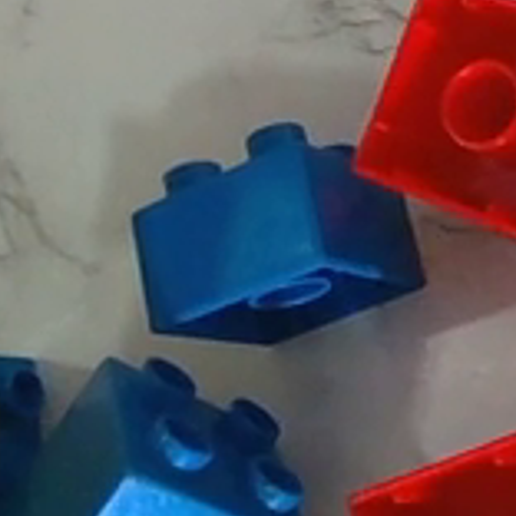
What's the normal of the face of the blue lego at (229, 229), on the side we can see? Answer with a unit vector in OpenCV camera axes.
x=-0.57, y=-0.14, z=-0.81
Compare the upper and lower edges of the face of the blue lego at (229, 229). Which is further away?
The upper edge.
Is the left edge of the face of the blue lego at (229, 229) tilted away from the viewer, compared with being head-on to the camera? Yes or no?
Yes.
